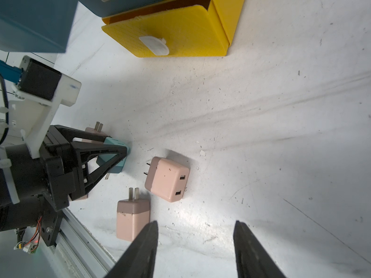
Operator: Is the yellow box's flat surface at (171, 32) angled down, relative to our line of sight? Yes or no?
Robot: Yes
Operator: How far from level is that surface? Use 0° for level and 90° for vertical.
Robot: 90 degrees
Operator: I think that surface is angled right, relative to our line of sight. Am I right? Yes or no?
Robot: No
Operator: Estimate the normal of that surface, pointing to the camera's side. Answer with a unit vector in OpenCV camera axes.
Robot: [-0.28, 0.96, -0.04]
